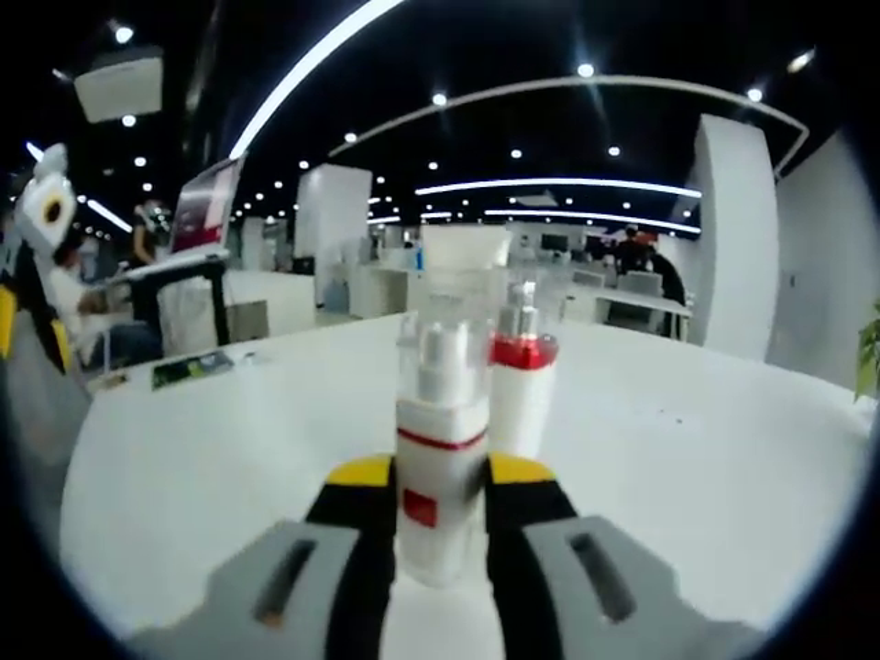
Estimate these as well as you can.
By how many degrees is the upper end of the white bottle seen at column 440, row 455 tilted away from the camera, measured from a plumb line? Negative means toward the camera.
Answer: 9
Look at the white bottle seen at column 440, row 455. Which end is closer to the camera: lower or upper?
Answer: Upper.
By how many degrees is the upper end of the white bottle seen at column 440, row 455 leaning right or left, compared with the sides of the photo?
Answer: Right by 4°.
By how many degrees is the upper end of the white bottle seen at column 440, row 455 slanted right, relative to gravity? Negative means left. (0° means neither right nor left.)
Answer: 0
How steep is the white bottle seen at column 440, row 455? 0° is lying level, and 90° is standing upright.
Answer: 81°.
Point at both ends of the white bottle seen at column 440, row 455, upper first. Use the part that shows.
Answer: column 449, row 321 and column 430, row 585
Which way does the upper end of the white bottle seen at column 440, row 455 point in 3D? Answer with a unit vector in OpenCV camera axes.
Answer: (0.06, -0.99, -0.10)
